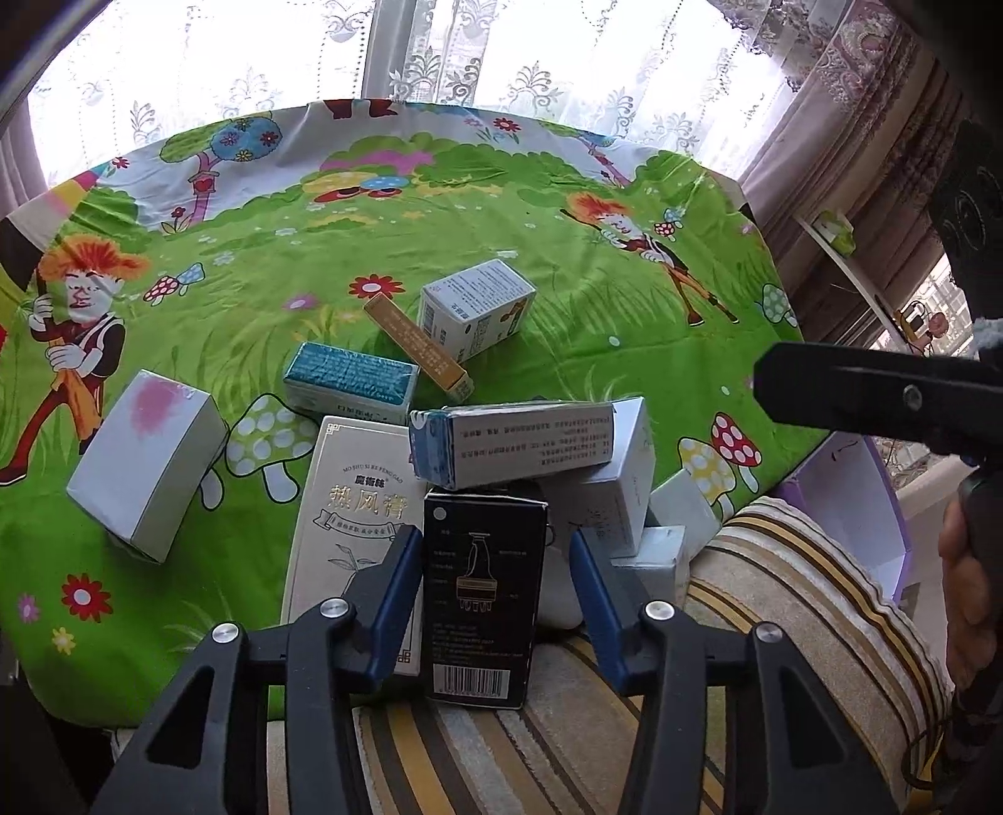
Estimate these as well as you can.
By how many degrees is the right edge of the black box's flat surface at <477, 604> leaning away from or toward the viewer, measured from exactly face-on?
Toward the viewer by 4°.
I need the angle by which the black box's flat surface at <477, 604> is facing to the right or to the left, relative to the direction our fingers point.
To the left by 2°.
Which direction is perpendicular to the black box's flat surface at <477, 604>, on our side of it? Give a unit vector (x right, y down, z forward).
x=0.00, y=-0.03, z=-1.00
